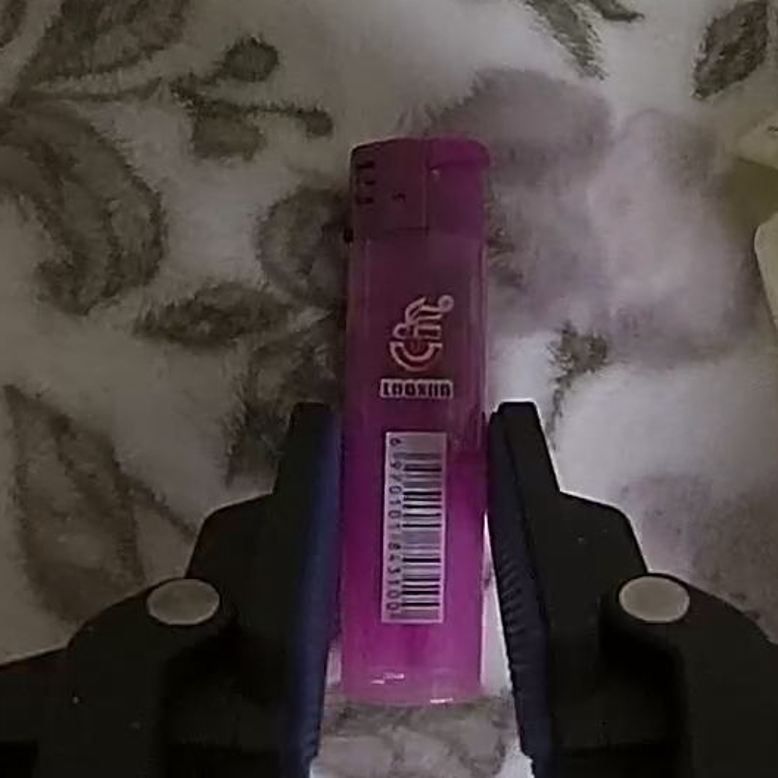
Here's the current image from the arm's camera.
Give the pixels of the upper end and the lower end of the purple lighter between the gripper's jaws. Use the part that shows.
column 416, row 135 and column 402, row 706
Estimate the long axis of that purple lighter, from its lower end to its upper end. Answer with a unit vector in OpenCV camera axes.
(0.03, -0.99, 0.17)
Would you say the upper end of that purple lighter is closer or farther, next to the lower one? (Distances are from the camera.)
Farther
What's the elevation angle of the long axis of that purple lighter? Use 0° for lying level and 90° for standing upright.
8 deg
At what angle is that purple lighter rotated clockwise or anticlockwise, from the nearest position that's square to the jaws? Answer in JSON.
{"direction": "clockwise", "degrees": 2}
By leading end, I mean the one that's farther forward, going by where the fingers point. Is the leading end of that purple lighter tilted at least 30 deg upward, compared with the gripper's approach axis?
Yes
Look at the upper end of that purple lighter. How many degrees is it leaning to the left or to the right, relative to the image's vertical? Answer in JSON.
{"direction": "right", "degrees": 1}
